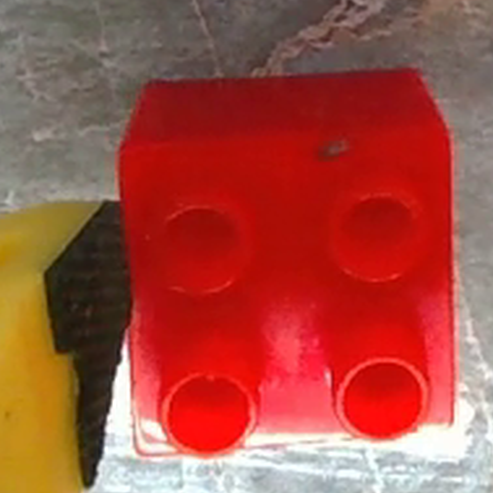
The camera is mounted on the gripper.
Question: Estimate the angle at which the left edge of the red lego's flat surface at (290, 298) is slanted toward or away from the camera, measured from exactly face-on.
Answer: 0 degrees.

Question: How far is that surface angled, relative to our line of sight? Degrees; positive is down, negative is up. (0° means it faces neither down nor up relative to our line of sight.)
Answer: 30

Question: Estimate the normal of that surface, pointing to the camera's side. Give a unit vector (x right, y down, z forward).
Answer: (-0.05, 0.45, -0.89)

